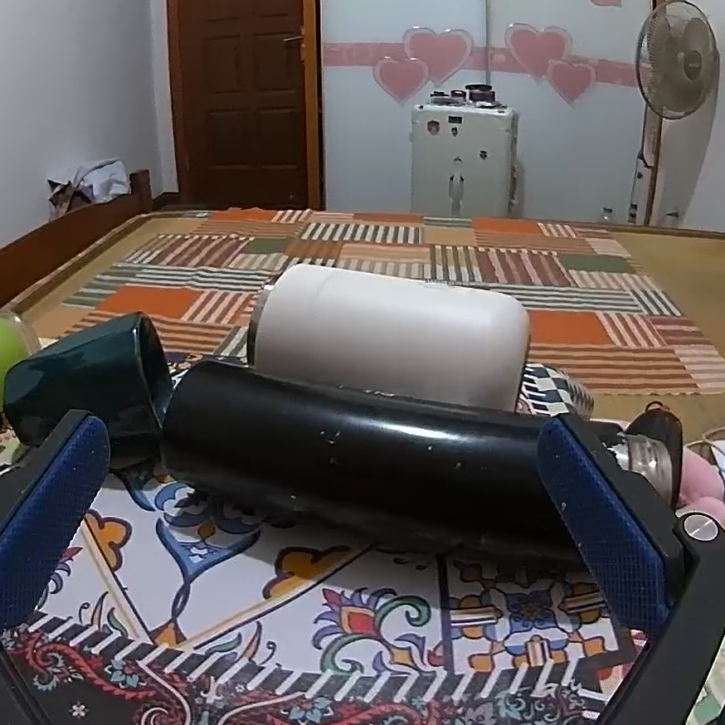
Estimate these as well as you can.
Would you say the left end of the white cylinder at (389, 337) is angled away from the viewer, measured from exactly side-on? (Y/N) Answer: Y
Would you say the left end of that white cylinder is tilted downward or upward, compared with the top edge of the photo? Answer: Up.
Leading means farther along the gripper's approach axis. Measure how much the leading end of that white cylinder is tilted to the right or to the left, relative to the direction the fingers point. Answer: 65° left.
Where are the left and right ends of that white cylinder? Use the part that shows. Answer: (252, 315) and (526, 357)
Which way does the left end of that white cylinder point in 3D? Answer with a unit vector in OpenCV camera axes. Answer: [-0.94, -0.17, 0.31]
